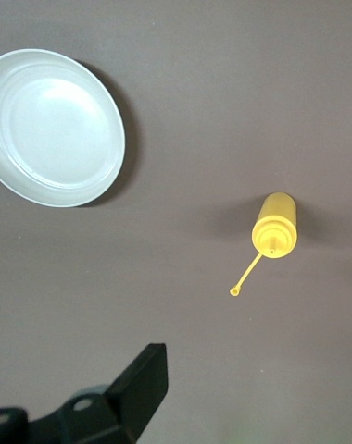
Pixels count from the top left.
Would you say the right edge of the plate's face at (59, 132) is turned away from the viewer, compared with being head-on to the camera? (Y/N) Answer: N
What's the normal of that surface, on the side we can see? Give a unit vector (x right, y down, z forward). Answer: [-0.33, 0.27, -0.90]
